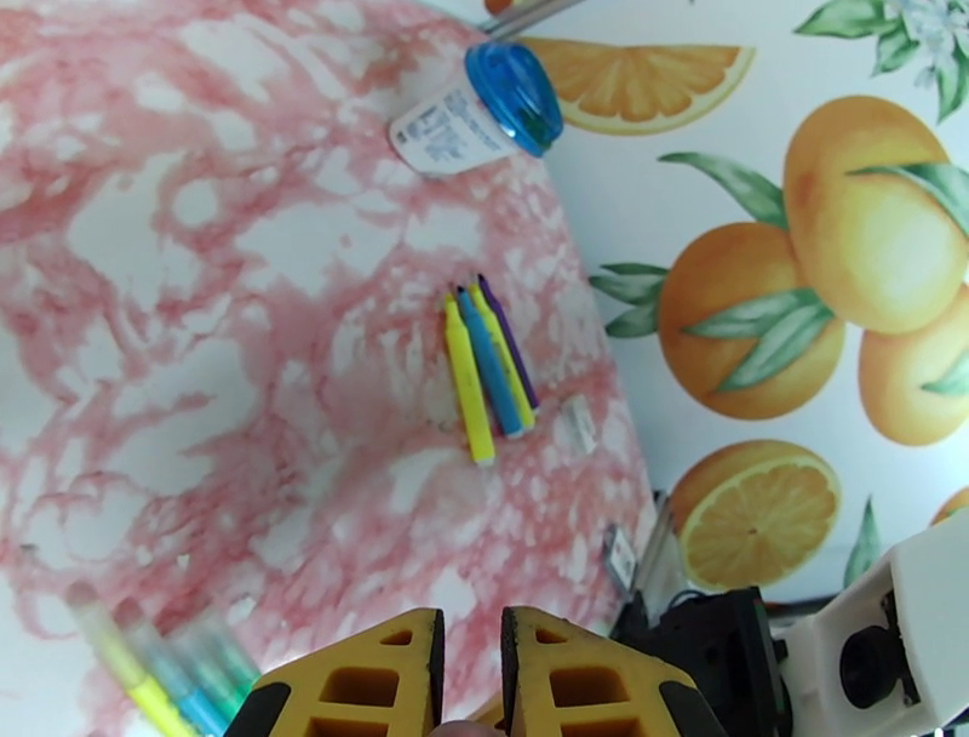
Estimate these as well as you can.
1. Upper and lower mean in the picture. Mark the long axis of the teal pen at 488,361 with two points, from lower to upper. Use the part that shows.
514,437 and 461,286
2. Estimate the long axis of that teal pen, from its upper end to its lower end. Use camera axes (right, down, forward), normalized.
[0.33, 0.93, 0.14]
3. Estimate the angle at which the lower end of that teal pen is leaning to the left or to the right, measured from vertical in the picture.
19° to the right
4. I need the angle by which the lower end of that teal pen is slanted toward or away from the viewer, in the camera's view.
8° away from the viewer
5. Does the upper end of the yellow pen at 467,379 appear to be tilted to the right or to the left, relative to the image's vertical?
to the left
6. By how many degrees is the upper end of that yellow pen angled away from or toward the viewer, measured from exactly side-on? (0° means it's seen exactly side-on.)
2° away from the viewer
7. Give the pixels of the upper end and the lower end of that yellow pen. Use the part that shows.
448,294 and 485,465
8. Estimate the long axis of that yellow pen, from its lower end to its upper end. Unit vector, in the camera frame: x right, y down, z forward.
[-0.22, -0.98, 0.05]
